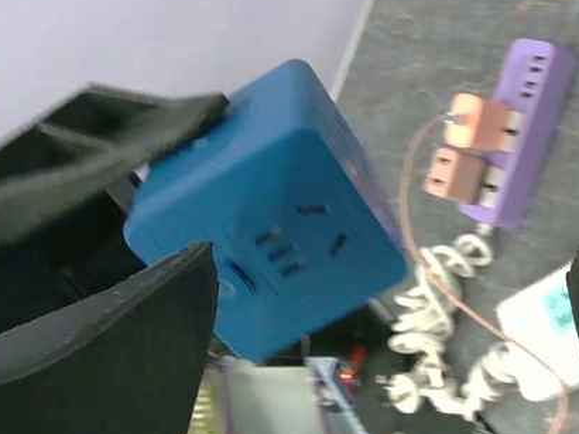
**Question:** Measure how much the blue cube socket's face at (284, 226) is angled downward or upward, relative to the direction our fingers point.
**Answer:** 24° up

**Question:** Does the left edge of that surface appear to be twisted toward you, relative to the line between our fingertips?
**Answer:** yes

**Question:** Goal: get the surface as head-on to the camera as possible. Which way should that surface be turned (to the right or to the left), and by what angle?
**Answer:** turn it 2° left

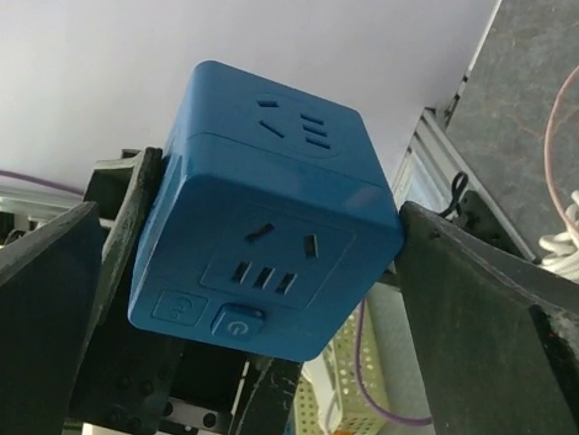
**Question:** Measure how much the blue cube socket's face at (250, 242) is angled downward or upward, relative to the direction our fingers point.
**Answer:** 18° up

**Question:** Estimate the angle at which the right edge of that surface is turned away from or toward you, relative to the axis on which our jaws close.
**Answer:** 1° away

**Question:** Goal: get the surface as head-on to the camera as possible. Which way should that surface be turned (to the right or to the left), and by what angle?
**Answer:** turn it 1° left

